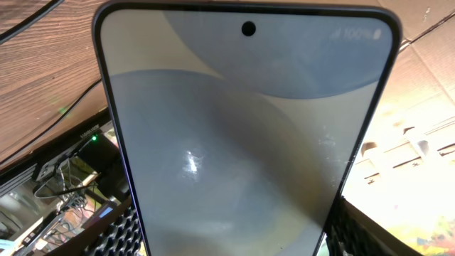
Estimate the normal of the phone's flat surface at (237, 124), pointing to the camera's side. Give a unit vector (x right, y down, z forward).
[-0.04, 0.46, -0.89]

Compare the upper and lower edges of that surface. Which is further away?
lower

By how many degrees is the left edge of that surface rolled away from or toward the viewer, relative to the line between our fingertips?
2° away

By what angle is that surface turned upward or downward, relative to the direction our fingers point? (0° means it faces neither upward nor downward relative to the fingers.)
1° down

